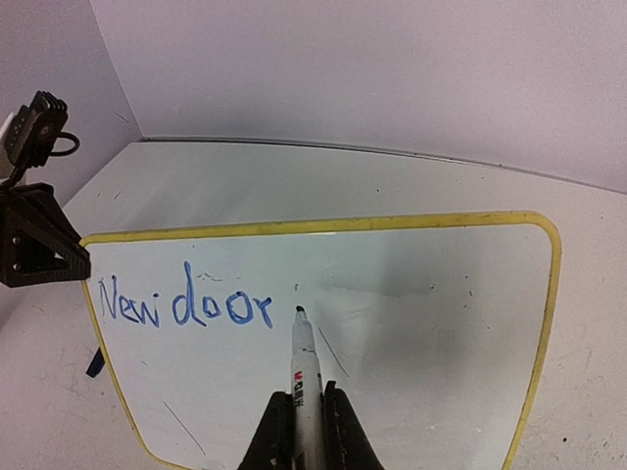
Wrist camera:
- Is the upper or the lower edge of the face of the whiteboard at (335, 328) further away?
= Lower.
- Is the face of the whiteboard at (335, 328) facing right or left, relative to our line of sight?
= Left.
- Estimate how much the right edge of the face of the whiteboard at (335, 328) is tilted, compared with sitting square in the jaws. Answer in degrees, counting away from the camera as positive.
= -12
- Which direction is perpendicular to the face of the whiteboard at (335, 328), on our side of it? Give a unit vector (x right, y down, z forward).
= x=-0.19, y=0.21, z=-0.96
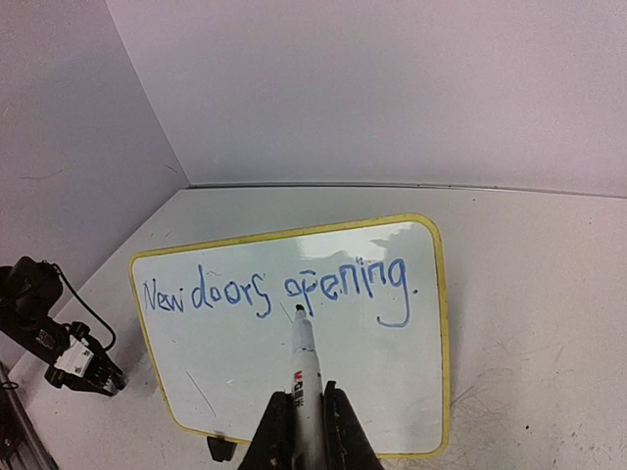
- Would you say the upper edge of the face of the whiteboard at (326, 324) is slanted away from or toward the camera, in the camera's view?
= Toward.
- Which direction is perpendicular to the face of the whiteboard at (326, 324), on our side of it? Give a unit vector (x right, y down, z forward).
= x=-0.31, y=0.12, z=-0.94
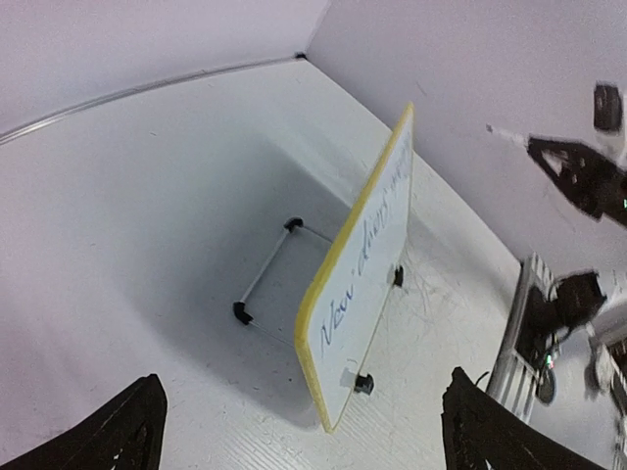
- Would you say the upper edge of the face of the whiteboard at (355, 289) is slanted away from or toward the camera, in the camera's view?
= Toward.
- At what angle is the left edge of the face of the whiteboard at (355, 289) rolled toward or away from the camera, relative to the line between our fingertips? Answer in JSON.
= {"direction": "toward", "degrees": 64}
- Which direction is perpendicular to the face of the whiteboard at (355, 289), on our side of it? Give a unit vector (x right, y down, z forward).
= x=0.91, y=0.19, z=-0.38
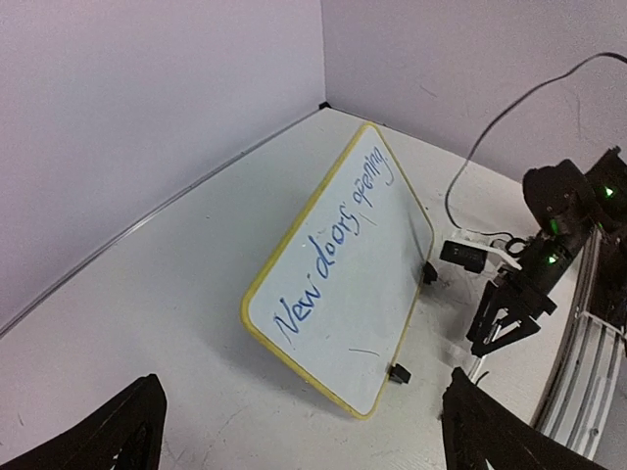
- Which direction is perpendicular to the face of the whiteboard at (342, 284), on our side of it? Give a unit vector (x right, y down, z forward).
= x=0.71, y=-0.13, z=-0.69
